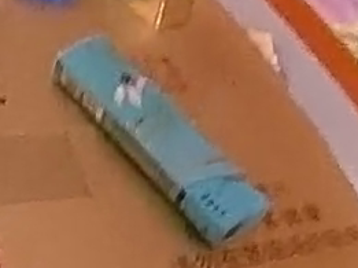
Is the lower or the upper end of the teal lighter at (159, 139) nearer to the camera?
Lower.
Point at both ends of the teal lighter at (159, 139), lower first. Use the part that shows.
(249, 234) and (67, 47)
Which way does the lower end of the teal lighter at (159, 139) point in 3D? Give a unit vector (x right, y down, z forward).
x=0.66, y=0.66, z=-0.35
